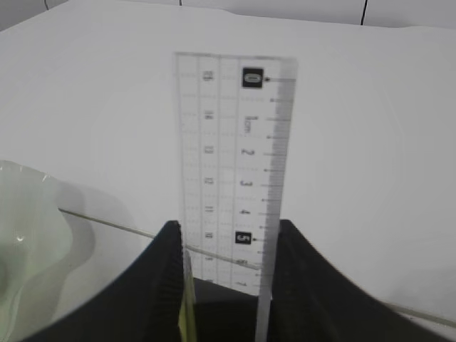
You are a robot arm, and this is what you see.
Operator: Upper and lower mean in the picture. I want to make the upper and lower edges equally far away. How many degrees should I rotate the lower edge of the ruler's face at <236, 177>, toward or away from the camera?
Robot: Turn it 33 degrees toward the camera.
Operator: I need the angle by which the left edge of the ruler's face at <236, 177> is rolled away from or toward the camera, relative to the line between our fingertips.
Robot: 10 degrees away.
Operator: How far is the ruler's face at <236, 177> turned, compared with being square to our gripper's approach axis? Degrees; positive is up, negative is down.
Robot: -5
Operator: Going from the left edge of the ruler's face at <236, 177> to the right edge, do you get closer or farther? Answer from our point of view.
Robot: Closer.
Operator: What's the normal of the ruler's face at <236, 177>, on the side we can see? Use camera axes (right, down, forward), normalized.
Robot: (-0.14, 0.52, -0.84)
